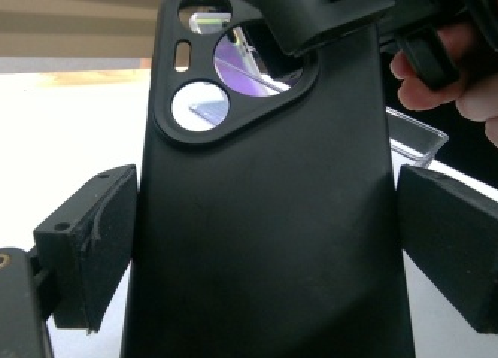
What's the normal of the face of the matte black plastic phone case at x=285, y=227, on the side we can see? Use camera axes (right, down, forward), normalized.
x=0.04, y=-0.30, z=-0.95
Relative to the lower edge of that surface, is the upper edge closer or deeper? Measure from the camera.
deeper
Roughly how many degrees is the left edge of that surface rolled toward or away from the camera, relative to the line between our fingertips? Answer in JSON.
{"direction": "none", "degrees": 0}
